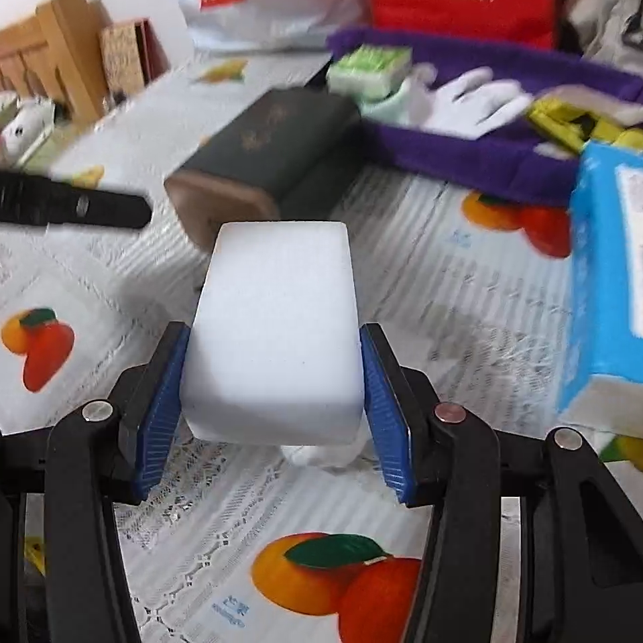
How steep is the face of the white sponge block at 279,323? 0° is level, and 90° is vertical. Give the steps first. Normal (right, down, forward): (-0.01, -0.66, -0.75)
Up: (-0.10, -0.53, -0.84)
Result: 11 degrees
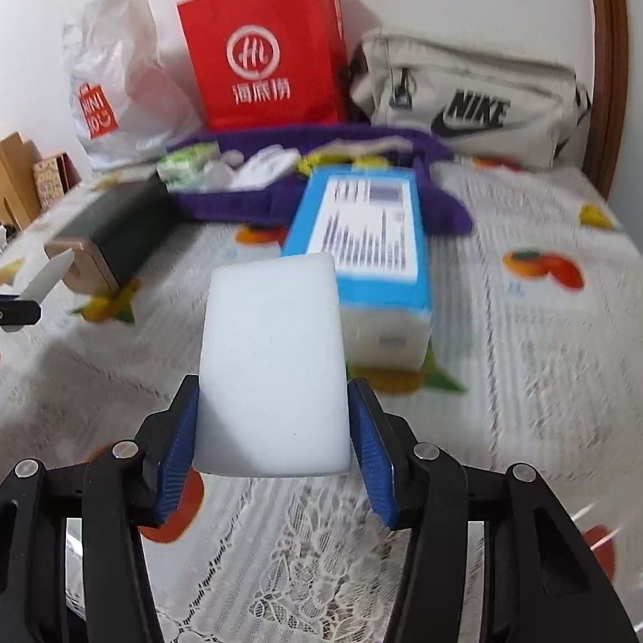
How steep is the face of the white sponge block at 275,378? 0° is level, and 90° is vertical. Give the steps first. Normal (right, down, forward): (-0.04, -0.44, -0.90)
Up: (-0.06, -0.66, -0.75)
Result: 15 degrees
